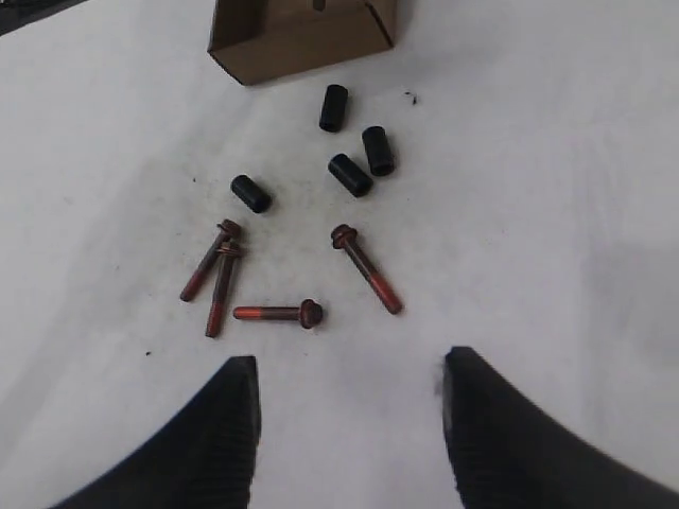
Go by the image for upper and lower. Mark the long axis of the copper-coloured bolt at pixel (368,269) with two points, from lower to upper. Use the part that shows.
(400,311) and (336,227)
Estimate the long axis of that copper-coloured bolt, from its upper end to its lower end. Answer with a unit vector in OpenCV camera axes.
x=0.53, y=0.73, z=-0.44
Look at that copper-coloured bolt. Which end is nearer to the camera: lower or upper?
lower
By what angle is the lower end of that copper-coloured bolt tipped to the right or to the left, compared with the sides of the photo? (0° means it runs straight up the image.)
right by 37 degrees
